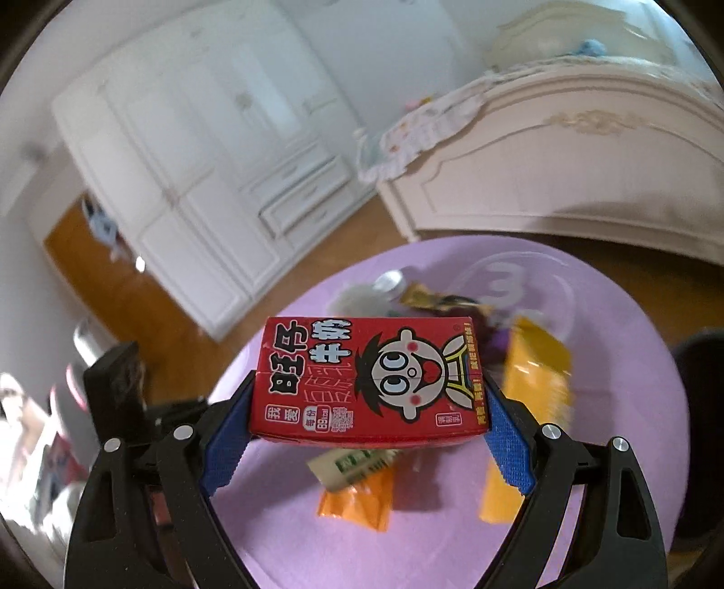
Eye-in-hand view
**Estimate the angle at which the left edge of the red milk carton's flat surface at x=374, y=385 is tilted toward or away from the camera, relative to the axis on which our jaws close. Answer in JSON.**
{"direction": "away", "degrees": 1}

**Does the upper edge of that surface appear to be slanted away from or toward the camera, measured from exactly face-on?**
away

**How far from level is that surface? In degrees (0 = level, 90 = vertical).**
33 degrees

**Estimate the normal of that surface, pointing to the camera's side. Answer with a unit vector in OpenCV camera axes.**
[-0.02, -0.56, -0.83]

